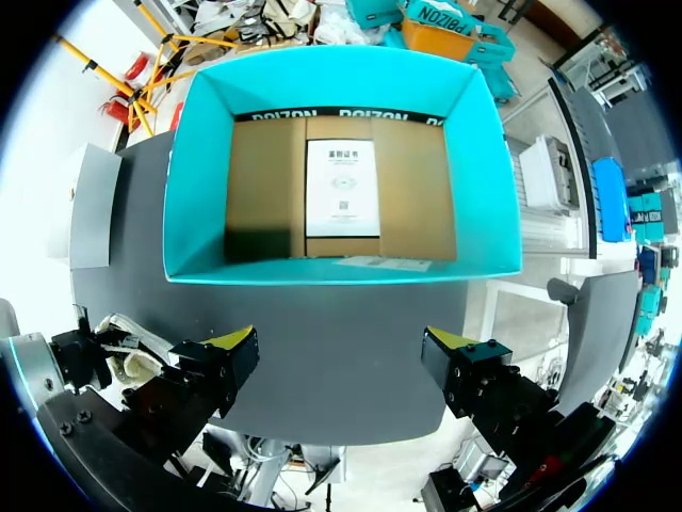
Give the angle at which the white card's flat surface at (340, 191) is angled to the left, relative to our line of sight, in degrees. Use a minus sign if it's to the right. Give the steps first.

Normal (right, down, forward): (0.01, 0.03, -1.00)
Result: 0

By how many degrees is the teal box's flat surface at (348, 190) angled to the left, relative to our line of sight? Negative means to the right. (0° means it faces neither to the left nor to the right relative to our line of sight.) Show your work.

Normal (right, down, forward): (0.01, 0.03, -1.00)
Result: -2

